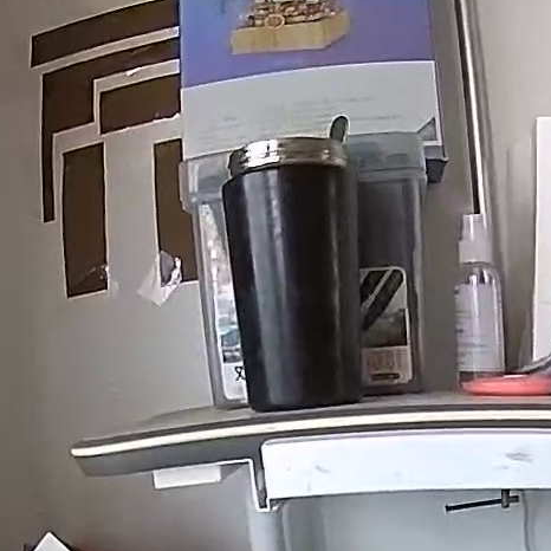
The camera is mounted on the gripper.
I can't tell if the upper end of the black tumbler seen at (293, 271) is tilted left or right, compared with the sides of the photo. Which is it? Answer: Left
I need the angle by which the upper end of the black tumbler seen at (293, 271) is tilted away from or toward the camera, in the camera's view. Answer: Away by 5°
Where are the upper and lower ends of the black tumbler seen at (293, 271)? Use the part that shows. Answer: (274, 138) and (314, 407)
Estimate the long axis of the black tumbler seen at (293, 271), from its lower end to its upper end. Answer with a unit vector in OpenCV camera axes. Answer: x=-0.16, y=-0.98, z=0.08
